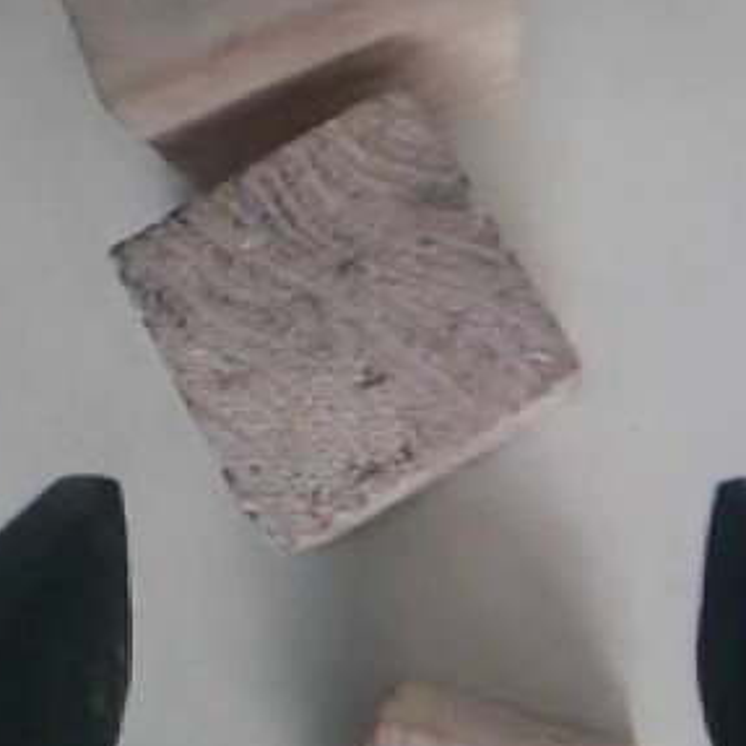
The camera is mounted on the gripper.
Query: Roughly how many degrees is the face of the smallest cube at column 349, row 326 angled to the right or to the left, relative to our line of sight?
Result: Left by 9 degrees
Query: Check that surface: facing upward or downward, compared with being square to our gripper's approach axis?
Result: Up
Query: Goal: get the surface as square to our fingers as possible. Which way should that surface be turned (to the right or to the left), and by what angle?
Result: Turn it right by 8 degrees
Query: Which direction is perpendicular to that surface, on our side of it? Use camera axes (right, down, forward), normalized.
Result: x=-0.13, y=-0.08, z=-0.99
